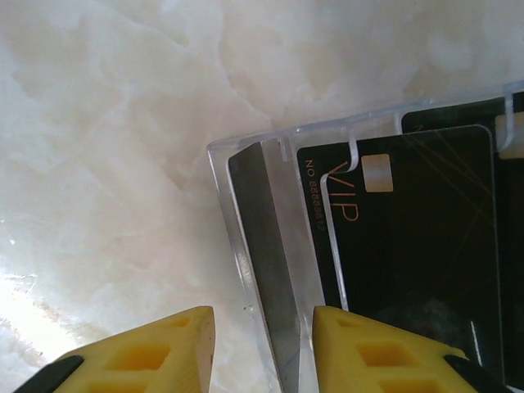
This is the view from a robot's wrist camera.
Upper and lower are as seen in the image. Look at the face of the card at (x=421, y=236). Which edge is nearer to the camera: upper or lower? The upper edge
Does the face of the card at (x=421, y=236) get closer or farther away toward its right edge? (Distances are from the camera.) Closer
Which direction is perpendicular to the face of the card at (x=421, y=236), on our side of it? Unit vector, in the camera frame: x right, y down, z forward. (-0.61, 0.23, -0.76)
